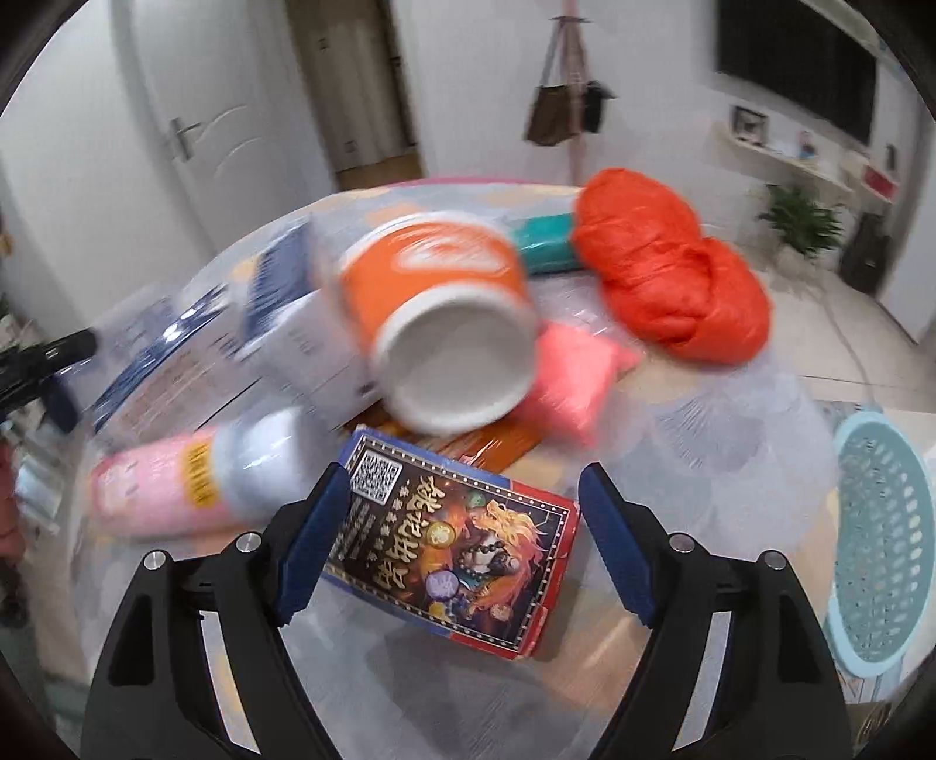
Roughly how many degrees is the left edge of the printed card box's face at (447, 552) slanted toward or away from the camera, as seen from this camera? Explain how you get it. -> Normal (right, down, forward): [-0.11, -0.50, -0.86]
Result: Away by 10 degrees.
